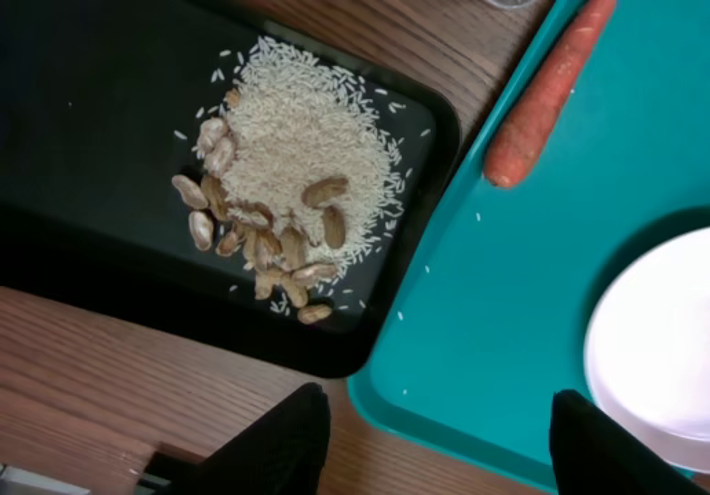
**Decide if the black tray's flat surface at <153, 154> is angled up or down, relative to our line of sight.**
Down.

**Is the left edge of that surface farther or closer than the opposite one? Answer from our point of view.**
Farther.

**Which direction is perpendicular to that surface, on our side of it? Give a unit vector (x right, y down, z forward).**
[-0.12, 0.34, -0.93]

